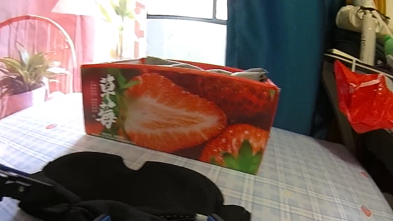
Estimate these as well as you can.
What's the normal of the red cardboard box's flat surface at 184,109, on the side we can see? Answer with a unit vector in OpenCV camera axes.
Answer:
[-0.24, 0.24, -0.94]
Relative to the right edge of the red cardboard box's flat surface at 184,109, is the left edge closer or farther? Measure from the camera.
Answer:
farther
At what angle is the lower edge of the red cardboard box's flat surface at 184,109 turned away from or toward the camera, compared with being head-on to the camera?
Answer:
away from the camera by 15 deg
